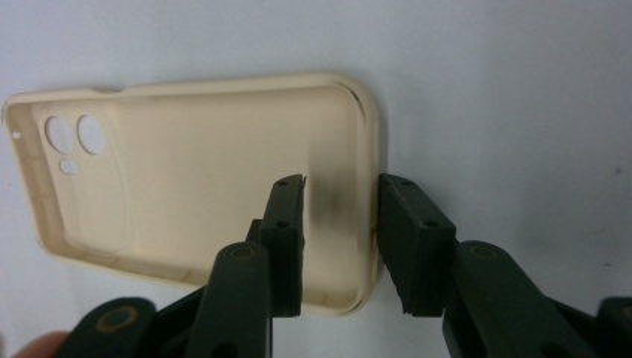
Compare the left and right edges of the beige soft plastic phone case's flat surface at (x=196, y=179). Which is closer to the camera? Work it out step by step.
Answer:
Normal (right, down, forward): x=-0.33, y=0.27, z=-0.91
Result: The right edge
